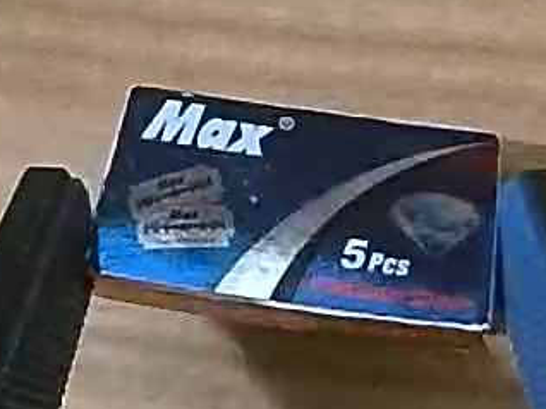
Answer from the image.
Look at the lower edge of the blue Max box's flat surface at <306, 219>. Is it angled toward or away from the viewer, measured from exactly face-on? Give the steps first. Normal (right, down, forward): x=0.00, y=-0.43, z=-0.90
Result: toward the viewer
